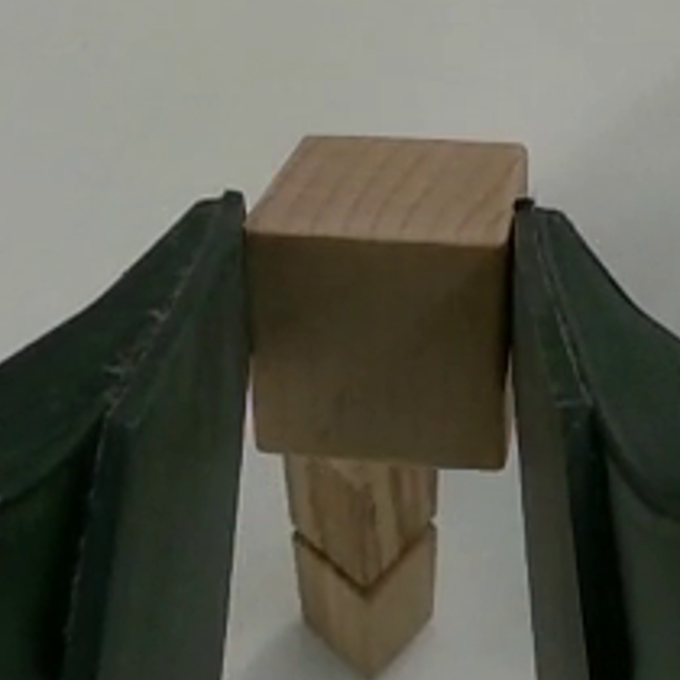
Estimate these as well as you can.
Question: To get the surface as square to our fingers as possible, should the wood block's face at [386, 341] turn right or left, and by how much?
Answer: Turn it 6° right

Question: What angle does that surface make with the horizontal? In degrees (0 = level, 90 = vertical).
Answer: 67°

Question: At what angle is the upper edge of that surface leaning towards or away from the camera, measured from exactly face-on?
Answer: 33° towards

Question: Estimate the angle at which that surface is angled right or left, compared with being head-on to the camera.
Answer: 9° left

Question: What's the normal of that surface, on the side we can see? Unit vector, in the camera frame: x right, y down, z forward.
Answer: [-0.16, 0.54, -0.83]

